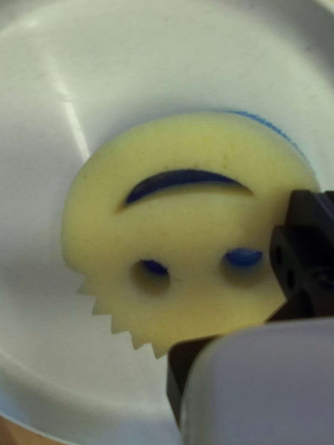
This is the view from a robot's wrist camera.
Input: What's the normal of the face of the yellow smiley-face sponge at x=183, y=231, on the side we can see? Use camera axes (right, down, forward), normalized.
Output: [-0.02, 0.40, -0.92]
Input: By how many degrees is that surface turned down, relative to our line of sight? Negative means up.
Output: 25
